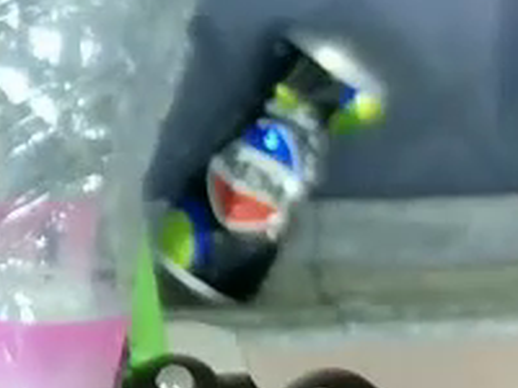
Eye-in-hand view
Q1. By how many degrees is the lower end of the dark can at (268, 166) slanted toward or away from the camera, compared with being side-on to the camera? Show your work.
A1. Ends: lower (183, 285); upper (349, 45)
Axis, upper to lower (right, down, forward): [-0.57, 0.81, 0.14]
Result: 6° away

